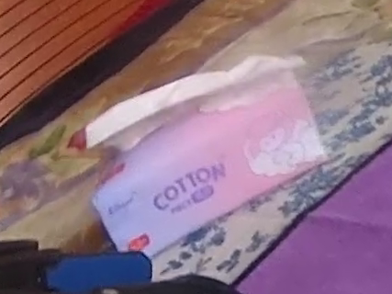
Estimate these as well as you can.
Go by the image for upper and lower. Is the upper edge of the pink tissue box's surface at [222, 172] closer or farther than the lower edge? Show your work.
Normal (right, down, forward): (-0.01, 0.32, -0.95)
Result: closer
